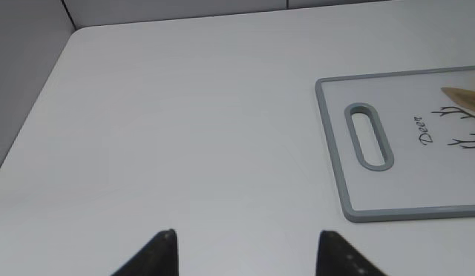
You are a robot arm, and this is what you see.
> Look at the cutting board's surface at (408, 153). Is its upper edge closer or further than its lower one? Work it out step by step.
Normal (right, down, forward): x=-0.10, y=-0.68, z=-0.72
Result: further
